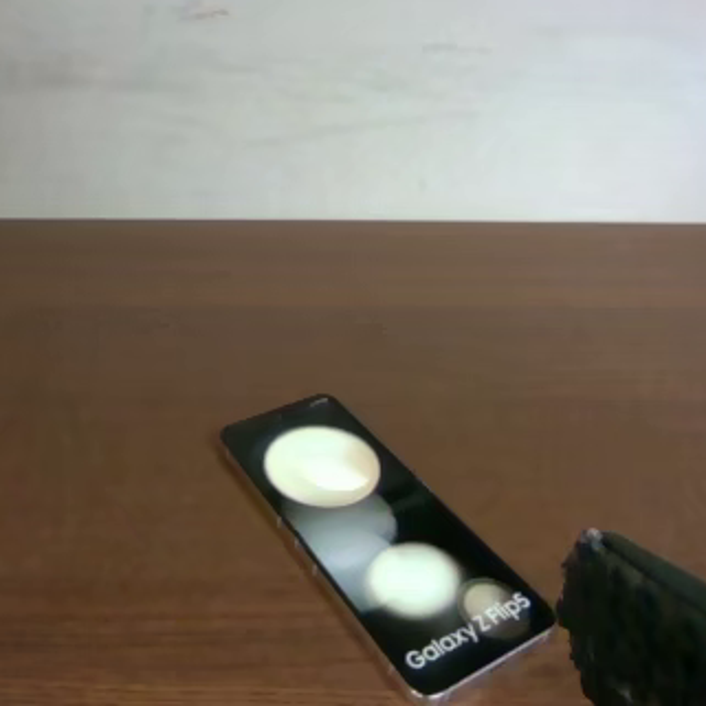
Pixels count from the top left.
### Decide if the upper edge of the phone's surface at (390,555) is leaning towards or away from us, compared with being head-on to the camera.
away from us

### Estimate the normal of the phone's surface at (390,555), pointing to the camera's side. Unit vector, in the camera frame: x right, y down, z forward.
[0.07, -0.83, -0.55]

